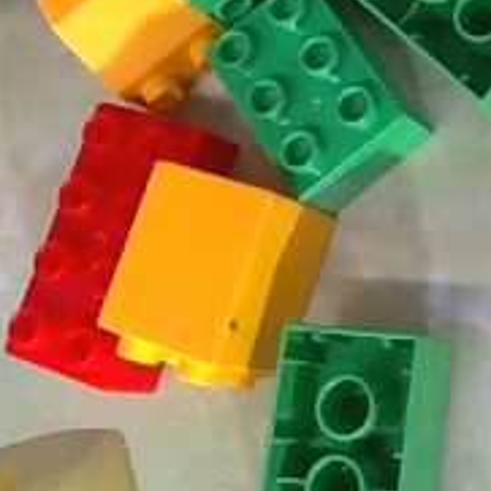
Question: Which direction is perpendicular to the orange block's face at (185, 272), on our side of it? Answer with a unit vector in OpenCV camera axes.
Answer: x=-0.45, y=-0.17, z=-0.88

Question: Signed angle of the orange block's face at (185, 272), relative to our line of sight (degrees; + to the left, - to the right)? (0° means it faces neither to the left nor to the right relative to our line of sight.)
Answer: 30

